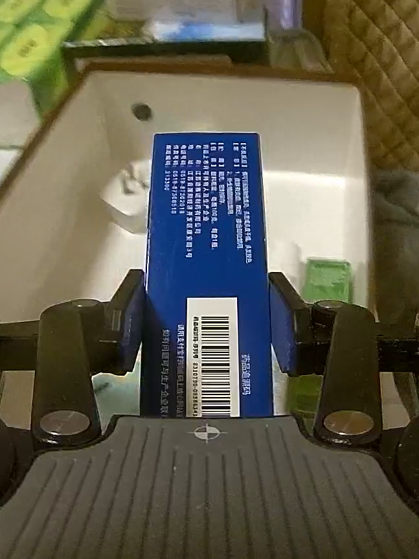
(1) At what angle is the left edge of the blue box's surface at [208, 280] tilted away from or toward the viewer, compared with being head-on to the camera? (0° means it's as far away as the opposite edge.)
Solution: 2 deg away from the viewer
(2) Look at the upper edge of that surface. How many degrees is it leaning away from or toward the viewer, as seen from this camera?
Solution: 19 deg away from the viewer
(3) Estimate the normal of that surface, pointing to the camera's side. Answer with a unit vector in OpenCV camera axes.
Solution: [-0.03, -0.33, -0.94]
